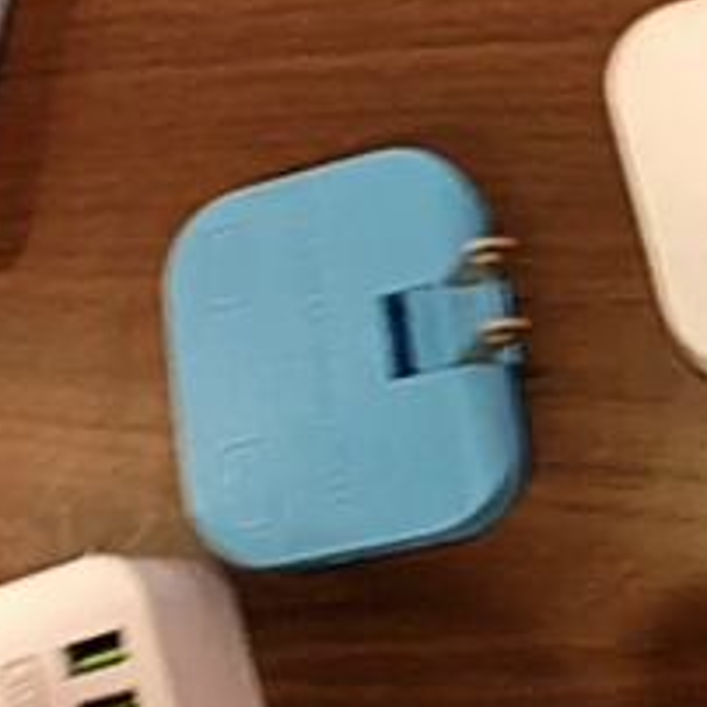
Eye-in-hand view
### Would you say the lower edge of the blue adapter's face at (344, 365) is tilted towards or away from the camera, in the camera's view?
Towards.

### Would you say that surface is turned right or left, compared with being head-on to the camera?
Left.

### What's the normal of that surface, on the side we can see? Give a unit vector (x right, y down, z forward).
(-0.35, -0.21, -0.91)

